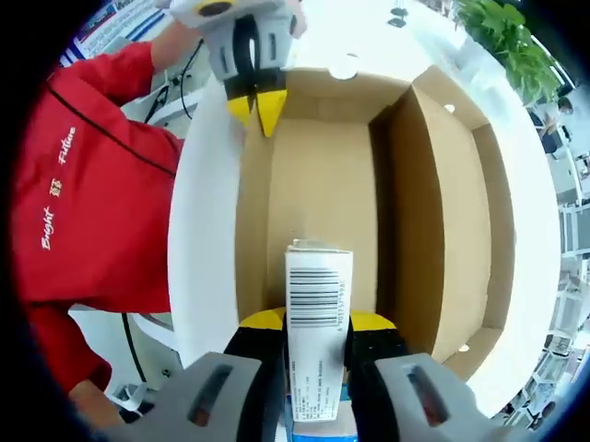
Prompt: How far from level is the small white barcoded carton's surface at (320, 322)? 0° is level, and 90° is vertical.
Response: 5 degrees

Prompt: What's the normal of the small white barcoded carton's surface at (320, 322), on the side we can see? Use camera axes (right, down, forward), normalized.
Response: [-0.01, -0.08, -1.00]

